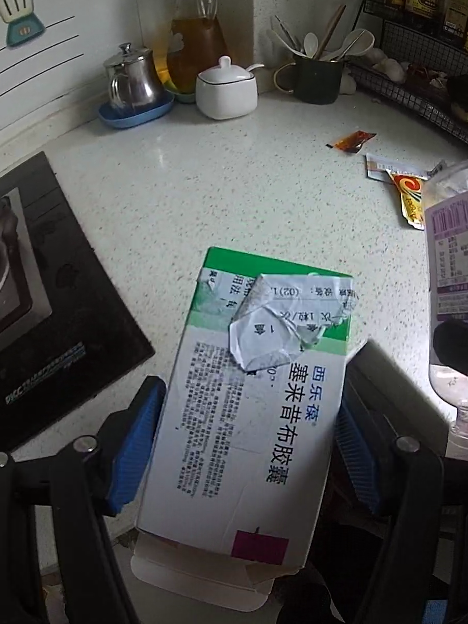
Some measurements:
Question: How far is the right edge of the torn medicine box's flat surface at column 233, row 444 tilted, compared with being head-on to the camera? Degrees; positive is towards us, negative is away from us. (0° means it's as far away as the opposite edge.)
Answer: 3

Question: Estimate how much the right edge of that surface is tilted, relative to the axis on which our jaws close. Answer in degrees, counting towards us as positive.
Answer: 2

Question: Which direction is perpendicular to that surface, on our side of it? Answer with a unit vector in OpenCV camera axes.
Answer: x=-0.05, y=-0.39, z=-0.92

